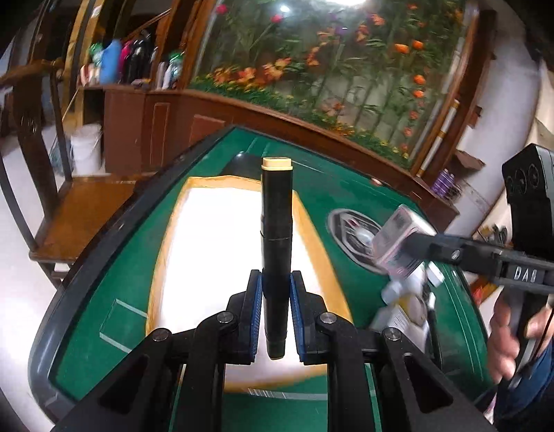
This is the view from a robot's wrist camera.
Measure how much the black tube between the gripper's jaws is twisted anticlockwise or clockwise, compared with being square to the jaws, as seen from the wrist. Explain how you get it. Ends: lower (276, 359); upper (277, 157)
Axis, upper to lower (right, down, forward): [0.00, 0.92, 0.40]
Fingers: [-0.03, -0.24, 0.97]
Result: 1° anticlockwise
